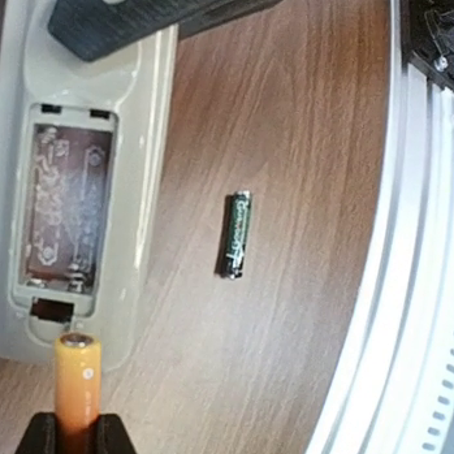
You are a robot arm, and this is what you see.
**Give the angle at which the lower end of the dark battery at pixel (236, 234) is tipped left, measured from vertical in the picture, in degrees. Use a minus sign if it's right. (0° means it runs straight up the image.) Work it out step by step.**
Ends: lower (229, 278); upper (242, 190)
Result: 8

